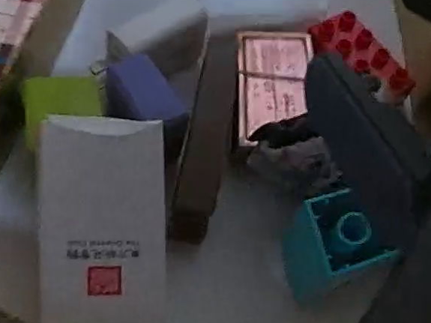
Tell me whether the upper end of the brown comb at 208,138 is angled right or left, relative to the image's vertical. Right.
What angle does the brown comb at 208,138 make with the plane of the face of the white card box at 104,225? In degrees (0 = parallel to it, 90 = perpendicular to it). 28°.
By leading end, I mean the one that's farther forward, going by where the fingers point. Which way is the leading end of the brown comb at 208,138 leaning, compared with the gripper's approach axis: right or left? Right.
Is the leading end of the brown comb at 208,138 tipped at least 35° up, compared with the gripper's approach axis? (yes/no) No.
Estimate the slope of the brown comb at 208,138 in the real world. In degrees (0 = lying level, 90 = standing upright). 3°.
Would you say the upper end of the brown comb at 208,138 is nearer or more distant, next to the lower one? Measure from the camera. More distant.
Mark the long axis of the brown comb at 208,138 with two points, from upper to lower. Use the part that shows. 227,31 and 185,242
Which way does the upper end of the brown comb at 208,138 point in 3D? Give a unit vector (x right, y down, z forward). [0.14, -0.84, 0.52]
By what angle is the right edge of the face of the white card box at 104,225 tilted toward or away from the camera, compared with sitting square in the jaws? Away by 6°.
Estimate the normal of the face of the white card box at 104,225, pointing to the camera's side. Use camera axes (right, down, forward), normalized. [0.33, 0.02, -0.94]
